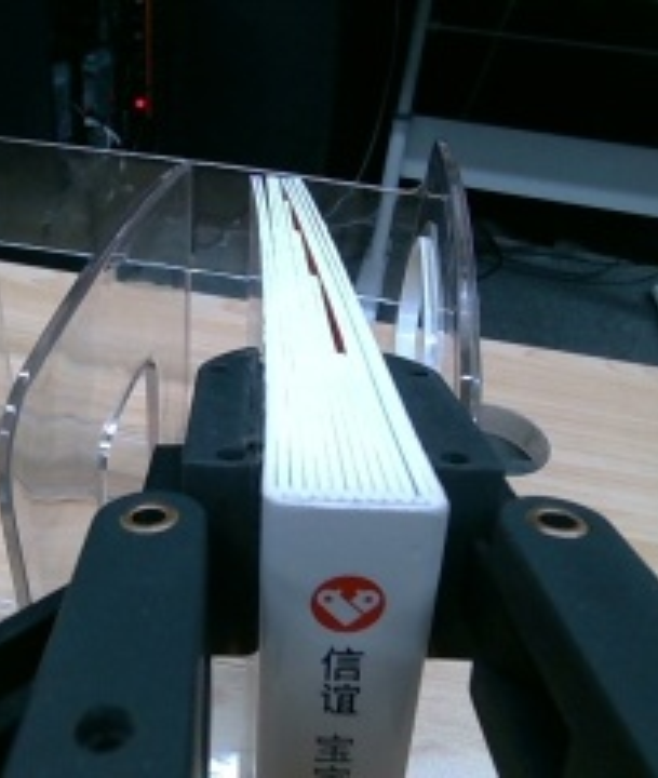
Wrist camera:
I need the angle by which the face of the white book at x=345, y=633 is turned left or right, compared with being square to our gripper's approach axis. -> right by 1°
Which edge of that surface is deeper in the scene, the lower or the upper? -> the lower edge
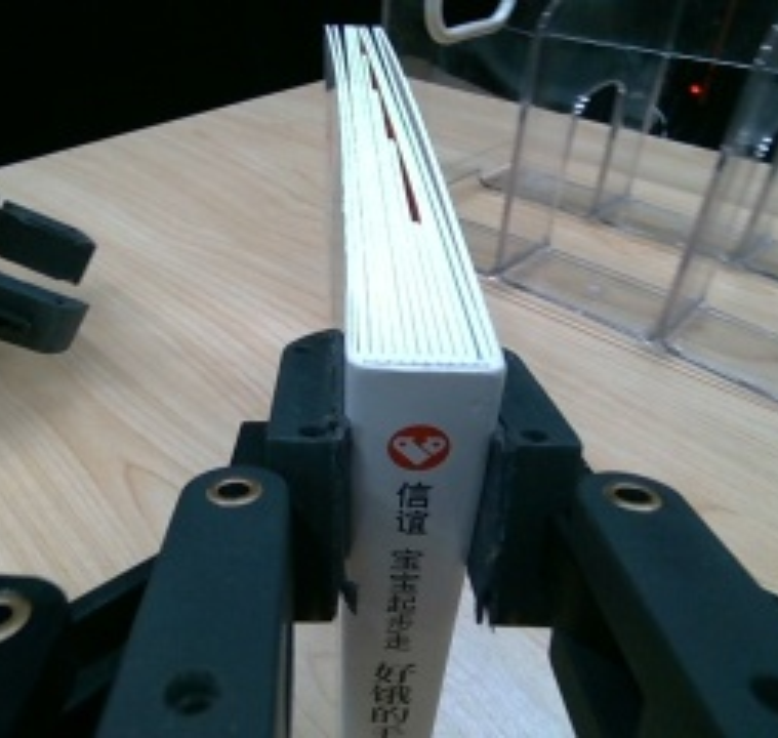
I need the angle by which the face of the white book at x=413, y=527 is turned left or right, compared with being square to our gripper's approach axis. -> right by 1°
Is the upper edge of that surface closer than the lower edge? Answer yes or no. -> yes
